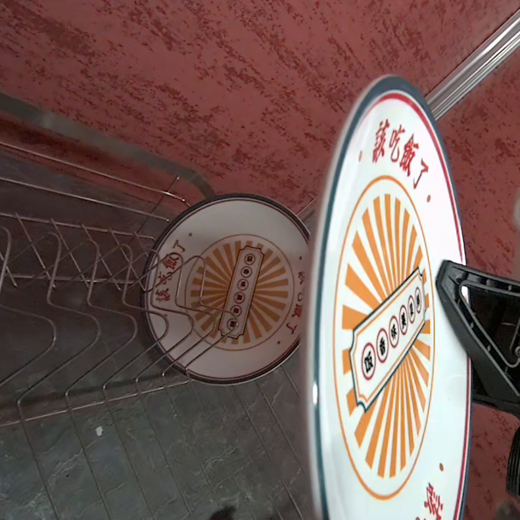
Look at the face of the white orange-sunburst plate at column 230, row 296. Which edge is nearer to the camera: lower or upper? lower
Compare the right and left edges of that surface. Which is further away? left
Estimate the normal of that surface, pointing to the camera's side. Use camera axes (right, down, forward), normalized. (-0.27, -0.29, -0.92)
